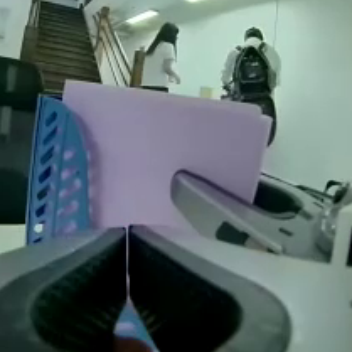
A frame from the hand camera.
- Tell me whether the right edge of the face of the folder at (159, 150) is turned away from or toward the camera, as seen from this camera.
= toward the camera
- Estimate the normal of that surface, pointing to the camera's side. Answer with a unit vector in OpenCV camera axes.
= [-0.41, 0.17, -0.90]
